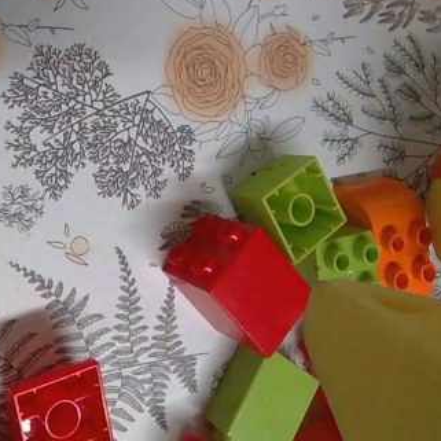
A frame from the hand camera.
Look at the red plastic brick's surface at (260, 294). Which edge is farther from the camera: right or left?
the right edge
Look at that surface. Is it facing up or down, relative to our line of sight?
down
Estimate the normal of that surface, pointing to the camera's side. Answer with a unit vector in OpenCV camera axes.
(0.57, 0.14, -0.81)
